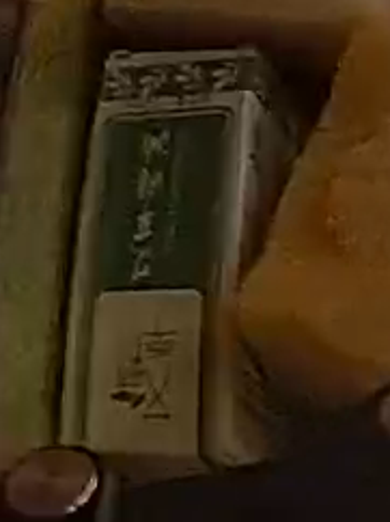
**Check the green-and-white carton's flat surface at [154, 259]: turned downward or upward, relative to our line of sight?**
upward

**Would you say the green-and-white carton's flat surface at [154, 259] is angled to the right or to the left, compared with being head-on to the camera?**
to the left

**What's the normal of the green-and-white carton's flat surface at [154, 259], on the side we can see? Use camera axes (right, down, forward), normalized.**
x=-0.46, y=-0.38, z=-0.80

